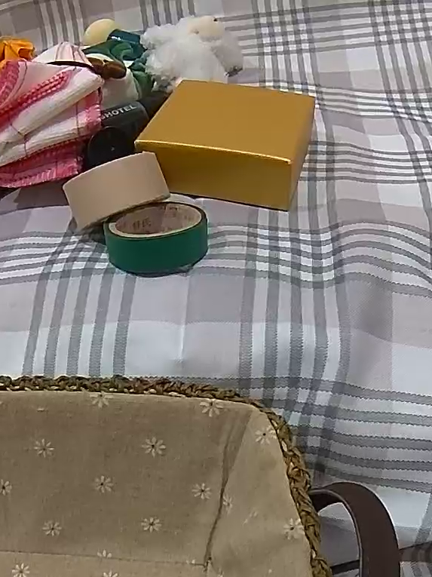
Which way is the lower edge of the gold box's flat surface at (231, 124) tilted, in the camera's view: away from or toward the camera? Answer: Toward
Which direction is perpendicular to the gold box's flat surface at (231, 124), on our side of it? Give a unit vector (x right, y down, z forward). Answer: (0.00, -0.68, -0.74)
